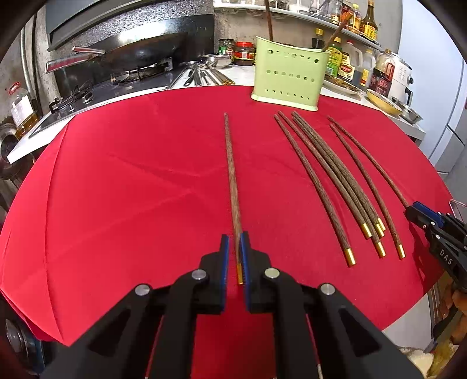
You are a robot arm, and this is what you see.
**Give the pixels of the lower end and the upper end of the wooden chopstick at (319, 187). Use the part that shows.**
(352, 265) and (274, 115)

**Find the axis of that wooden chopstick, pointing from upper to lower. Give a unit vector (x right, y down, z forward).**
[0.14, 0.76, -0.64]

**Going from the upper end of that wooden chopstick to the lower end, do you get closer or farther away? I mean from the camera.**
closer

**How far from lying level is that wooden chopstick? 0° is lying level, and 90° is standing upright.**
0°

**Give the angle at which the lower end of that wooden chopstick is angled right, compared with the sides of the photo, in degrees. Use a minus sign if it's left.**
27

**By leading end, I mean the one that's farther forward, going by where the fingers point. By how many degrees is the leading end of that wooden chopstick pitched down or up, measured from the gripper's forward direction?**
37° up

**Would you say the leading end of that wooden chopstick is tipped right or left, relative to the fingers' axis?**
left

